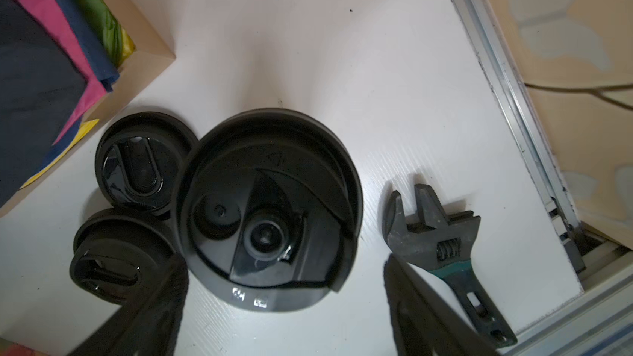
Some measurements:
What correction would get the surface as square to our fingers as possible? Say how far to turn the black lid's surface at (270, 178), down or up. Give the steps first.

Normal (right, down, forward): (0.08, 0.32, -0.94)
Fingers: (-0.11, -0.62, 0.78)
Result: Turn it 19° down

